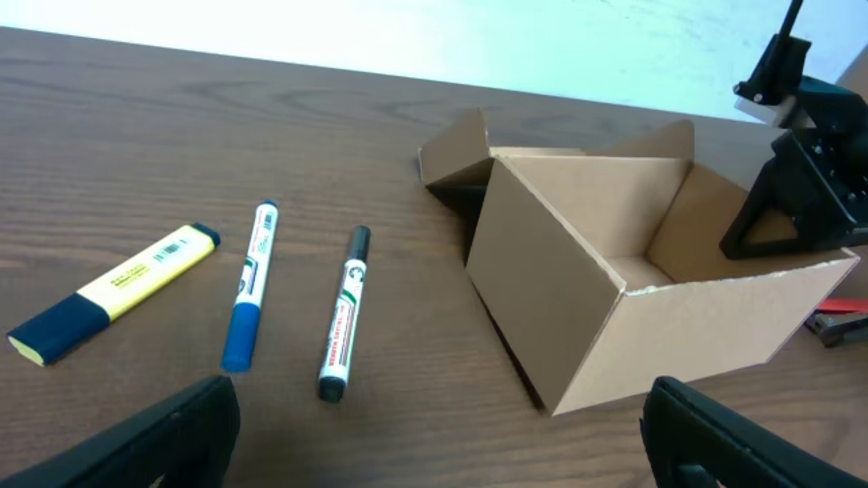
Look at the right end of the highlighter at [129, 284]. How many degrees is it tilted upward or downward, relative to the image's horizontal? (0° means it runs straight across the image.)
33° up.
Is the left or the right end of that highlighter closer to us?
Left.
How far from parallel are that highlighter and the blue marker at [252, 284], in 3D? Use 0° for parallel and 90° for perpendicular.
32°.
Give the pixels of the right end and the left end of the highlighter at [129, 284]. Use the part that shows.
[213, 228] and [22, 353]
